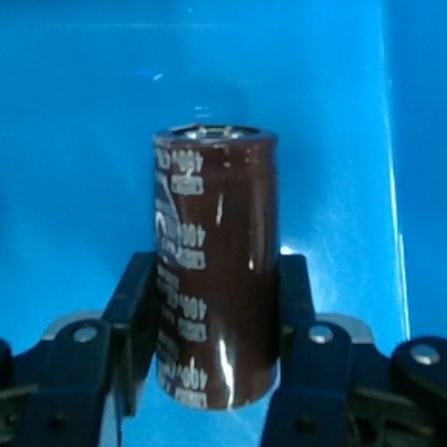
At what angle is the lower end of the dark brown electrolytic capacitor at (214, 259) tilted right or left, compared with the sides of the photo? 0 degrees.
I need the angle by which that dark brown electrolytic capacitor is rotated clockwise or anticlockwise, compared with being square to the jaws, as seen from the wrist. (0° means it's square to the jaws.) 1 degree clockwise.
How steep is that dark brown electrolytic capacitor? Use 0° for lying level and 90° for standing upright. 1 degree.
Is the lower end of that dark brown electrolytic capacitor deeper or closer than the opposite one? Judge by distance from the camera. Deeper.
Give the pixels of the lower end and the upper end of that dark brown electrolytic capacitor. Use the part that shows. (216, 411) and (214, 125)
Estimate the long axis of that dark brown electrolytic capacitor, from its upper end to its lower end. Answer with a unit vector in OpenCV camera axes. (0.01, 0.96, 0.27)
